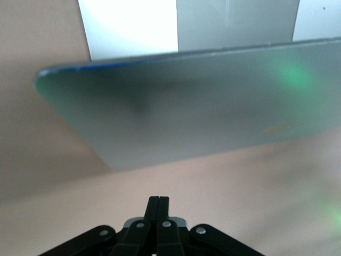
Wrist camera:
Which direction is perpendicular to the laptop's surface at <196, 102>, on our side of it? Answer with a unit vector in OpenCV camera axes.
x=0.23, y=0.56, z=-0.79
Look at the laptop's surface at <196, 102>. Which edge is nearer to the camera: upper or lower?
upper
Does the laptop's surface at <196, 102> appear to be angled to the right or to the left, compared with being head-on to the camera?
right
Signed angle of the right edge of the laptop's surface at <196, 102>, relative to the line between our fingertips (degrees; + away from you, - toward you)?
13
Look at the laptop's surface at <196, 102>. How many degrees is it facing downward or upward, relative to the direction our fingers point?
31° down
